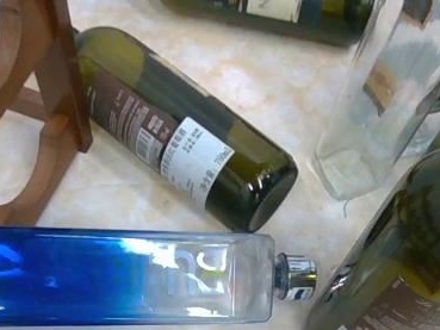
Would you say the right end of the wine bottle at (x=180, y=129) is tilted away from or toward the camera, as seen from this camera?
Toward the camera.
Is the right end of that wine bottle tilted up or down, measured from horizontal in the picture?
Down.
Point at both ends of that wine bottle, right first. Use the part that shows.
(x=277, y=208) and (x=70, y=39)
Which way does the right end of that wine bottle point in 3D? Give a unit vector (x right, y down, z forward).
(0.74, 0.59, -0.31)
